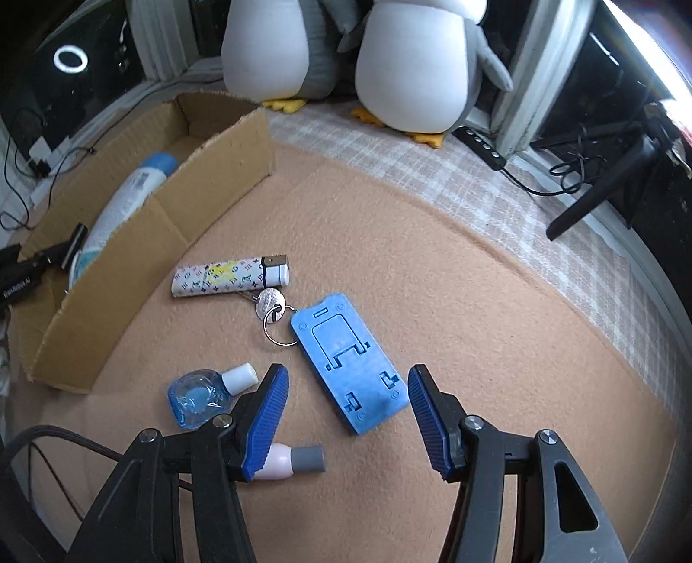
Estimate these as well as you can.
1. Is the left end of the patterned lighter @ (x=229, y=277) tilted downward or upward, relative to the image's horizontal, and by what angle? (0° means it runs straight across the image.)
downward by 7°
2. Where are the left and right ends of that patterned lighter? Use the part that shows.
(x=170, y=285) and (x=289, y=271)
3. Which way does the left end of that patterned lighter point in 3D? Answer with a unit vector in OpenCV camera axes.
x=-0.99, y=0.08, z=-0.08
